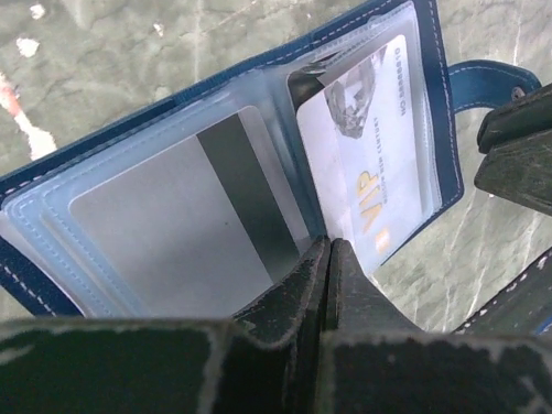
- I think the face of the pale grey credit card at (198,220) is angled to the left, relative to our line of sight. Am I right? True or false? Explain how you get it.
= Normal (right, down, forward): x=0.37, y=0.35, z=-0.86
Result: false
